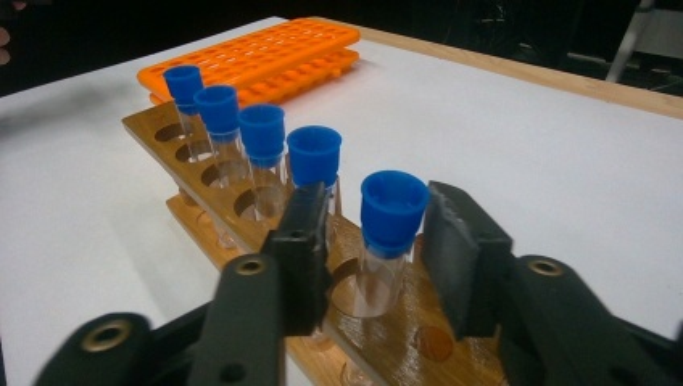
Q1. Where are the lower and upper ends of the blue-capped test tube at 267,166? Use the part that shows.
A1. 272,227 and 261,103

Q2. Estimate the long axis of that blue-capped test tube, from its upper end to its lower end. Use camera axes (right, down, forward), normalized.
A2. (-0.06, 0.77, 0.63)

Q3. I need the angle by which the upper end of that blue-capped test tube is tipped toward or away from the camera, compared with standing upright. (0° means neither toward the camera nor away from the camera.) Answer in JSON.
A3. {"direction": "toward", "degrees": 1}

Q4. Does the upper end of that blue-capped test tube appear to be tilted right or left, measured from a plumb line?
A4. Right.

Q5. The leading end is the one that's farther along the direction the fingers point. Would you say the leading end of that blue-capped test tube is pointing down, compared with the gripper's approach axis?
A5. Yes.

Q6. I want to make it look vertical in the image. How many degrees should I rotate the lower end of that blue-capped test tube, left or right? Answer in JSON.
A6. {"turn": "left", "degrees": 5}

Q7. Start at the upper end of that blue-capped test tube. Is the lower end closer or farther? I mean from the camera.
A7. Farther.

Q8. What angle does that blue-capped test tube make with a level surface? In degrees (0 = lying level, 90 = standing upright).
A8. 82°.

